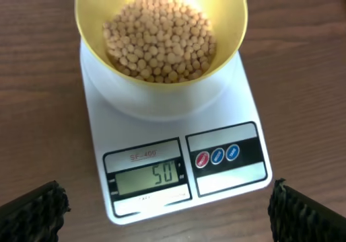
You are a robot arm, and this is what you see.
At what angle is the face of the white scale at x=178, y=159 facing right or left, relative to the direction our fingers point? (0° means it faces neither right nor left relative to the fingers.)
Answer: Right by 8 deg
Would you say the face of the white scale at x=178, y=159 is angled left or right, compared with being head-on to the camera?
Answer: Right
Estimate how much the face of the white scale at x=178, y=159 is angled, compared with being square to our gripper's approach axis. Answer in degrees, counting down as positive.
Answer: -32
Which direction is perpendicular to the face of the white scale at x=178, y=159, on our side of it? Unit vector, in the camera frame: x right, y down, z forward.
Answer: x=0.13, y=-0.11, z=-0.99
